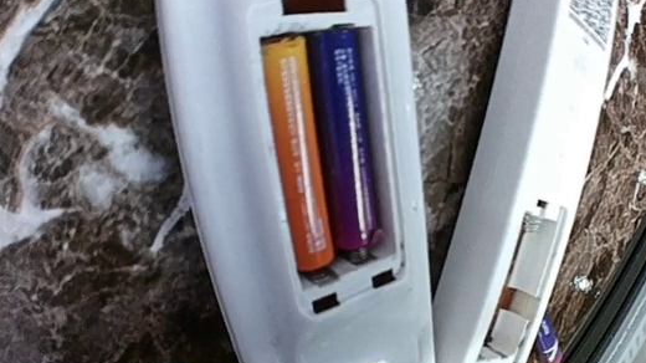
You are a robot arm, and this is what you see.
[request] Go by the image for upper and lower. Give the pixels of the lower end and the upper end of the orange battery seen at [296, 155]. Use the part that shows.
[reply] [316, 270] and [280, 38]
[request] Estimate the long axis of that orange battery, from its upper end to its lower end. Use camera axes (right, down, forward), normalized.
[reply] [0.14, 0.95, 0.27]
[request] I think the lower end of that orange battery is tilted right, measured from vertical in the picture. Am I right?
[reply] yes
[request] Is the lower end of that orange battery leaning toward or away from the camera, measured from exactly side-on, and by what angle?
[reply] 13 deg away
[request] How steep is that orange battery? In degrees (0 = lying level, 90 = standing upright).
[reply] 0 deg
